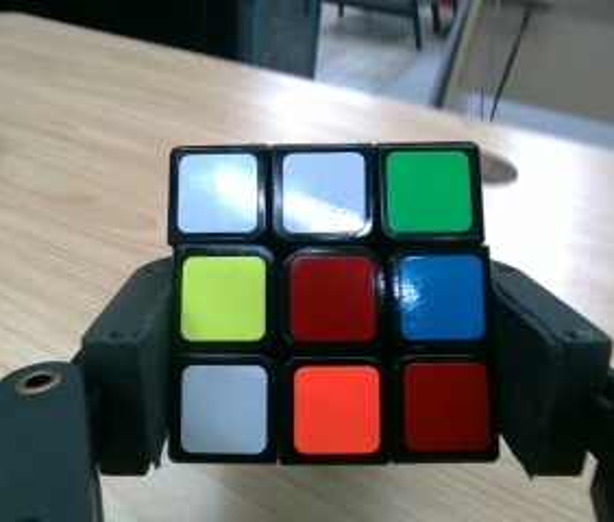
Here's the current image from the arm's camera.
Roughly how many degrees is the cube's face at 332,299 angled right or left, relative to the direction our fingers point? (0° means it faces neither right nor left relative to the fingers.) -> Left by 3 deg
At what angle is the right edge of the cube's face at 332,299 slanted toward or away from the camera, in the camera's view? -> Away from the camera by 3 deg
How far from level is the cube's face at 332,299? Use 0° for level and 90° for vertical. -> 49 deg
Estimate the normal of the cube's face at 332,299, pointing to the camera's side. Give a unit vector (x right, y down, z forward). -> x=0.01, y=-0.04, z=-1.00
